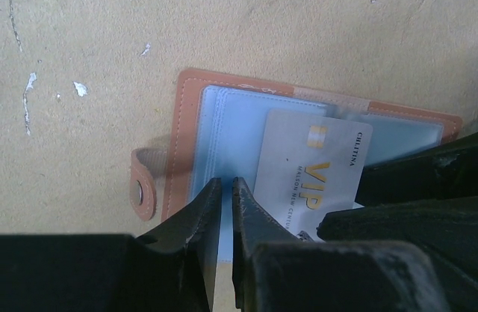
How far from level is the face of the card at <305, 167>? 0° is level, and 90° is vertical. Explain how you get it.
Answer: Normal (right, down, forward): [0.11, 0.28, -0.95]
Up: [0.13, 0.30, -0.95]
Result: 1°
